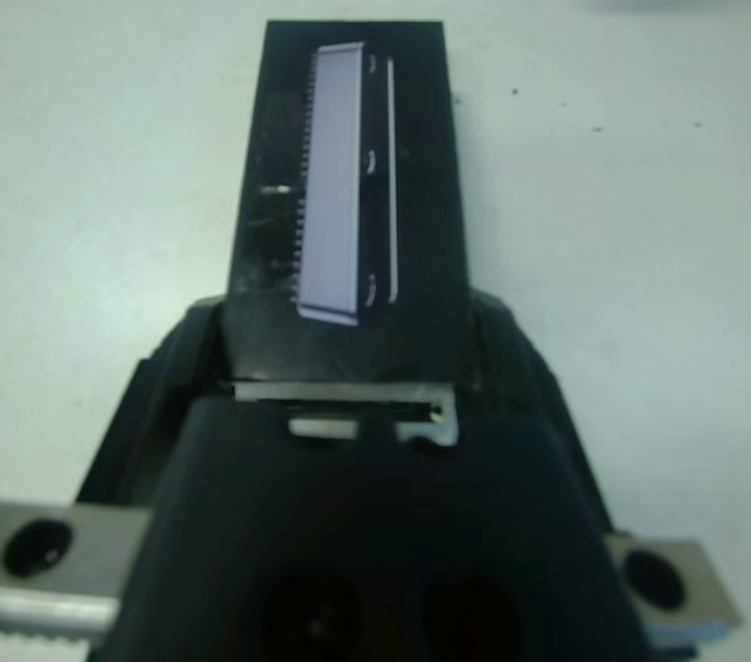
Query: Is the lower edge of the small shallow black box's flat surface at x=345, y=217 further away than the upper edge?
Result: No
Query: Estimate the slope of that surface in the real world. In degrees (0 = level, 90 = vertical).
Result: 11 deg
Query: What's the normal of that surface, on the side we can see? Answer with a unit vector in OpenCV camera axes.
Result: [0.02, -0.36, -0.93]
